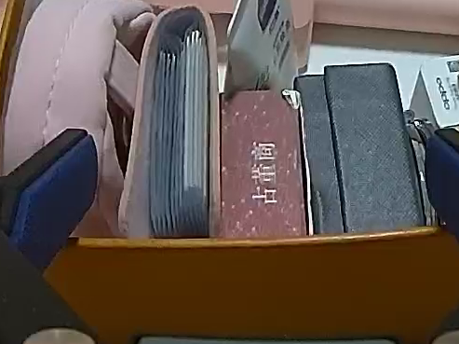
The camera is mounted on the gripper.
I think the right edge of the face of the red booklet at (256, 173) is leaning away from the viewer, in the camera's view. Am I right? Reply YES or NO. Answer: YES
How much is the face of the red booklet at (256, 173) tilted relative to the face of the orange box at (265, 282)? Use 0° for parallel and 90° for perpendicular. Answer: 84°.
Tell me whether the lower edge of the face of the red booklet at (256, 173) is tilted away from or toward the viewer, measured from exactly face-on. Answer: Toward.
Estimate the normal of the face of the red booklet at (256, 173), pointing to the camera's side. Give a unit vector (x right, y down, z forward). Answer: (0.11, -0.50, -0.86)
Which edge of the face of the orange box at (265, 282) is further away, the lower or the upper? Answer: Lower.
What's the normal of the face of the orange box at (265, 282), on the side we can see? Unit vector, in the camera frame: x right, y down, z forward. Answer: (0.01, 0.81, -0.58)
